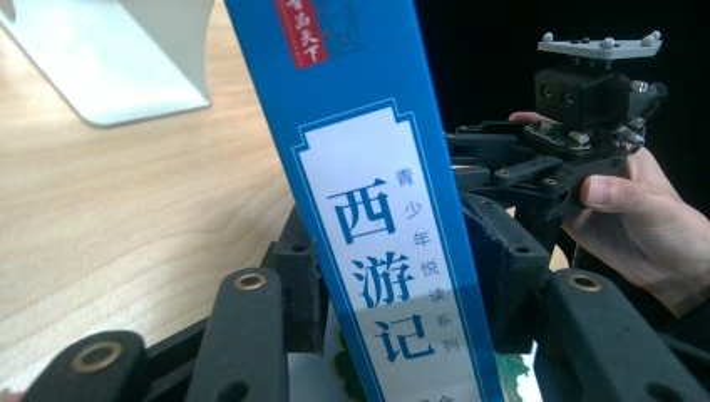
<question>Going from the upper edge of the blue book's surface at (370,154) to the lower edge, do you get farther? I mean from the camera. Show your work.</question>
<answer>Normal (right, down, forward): [-0.05, 0.28, -0.96]
Result: yes</answer>
